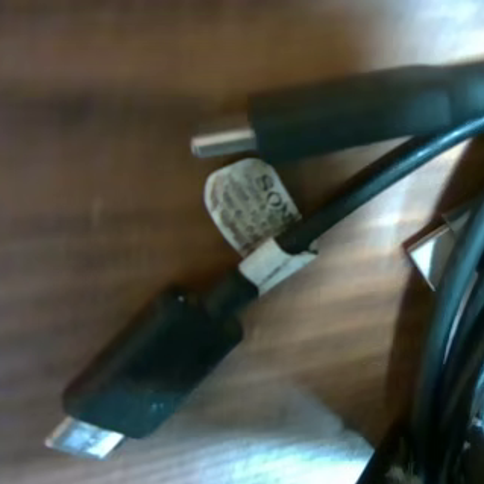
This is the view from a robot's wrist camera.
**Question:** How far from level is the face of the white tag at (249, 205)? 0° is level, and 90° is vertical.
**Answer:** 1°

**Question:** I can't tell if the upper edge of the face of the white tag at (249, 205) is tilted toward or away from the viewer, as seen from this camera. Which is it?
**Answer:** toward the viewer

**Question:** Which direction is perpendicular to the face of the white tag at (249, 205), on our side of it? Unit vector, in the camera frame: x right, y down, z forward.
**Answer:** x=-0.04, y=0.39, z=-0.92

